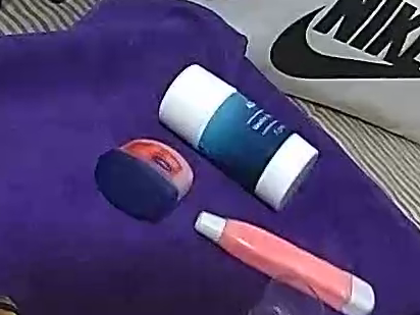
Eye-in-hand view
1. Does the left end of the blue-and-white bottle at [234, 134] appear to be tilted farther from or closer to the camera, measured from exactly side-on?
Farther.
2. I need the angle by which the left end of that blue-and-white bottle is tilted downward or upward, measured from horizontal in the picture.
36 degrees up.
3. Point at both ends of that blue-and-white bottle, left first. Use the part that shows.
[166, 87] and [300, 184]
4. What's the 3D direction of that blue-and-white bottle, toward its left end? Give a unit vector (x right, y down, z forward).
(-0.79, -0.57, 0.24)
